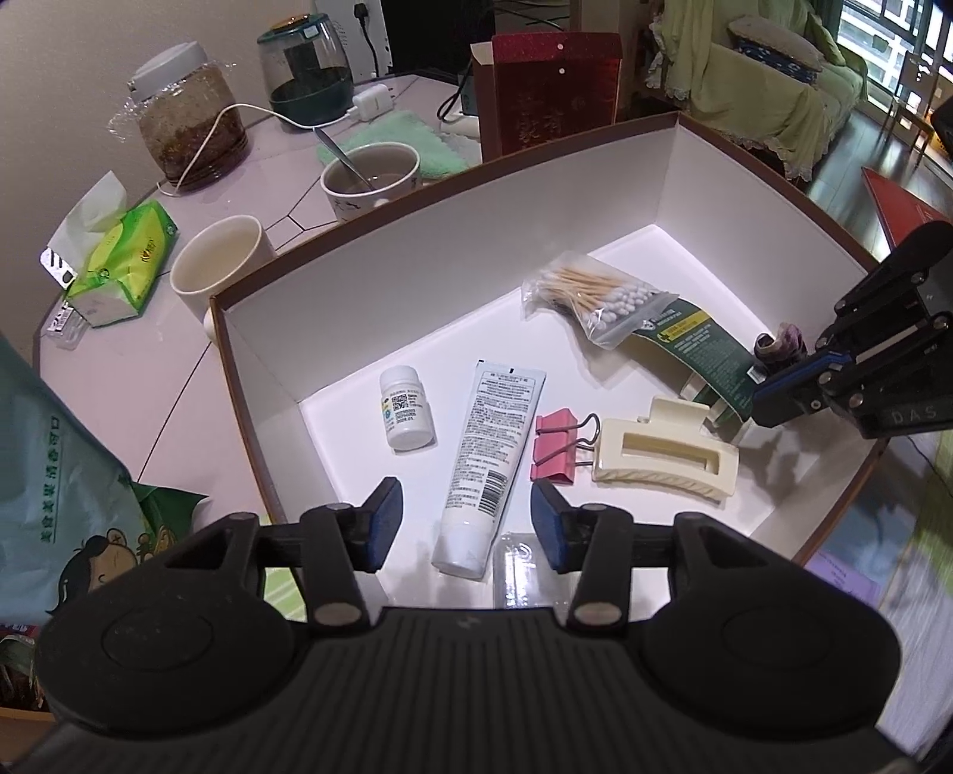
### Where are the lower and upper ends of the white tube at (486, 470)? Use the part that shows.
(454, 575) and (516, 364)

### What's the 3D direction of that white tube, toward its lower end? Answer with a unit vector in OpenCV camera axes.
(-0.26, 0.77, -0.58)

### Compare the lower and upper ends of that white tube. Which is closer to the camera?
lower

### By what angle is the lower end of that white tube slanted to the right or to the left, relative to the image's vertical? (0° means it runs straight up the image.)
17 degrees left

